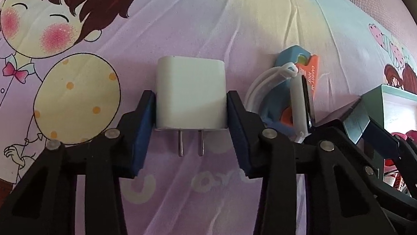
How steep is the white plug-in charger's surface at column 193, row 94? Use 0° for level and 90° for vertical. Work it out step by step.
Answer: Normal (right, down, forward): [0.28, -0.07, -0.96]
Up: [0.29, -0.18, -0.94]
Result: 6 deg
